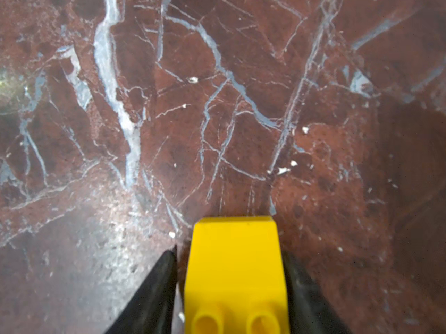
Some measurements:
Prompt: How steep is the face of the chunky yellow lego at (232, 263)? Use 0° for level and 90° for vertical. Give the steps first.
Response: Normal (right, down, forward): [-0.07, -0.71, -0.70]
Up: [-0.09, -0.04, -0.99]
Result: 43°.

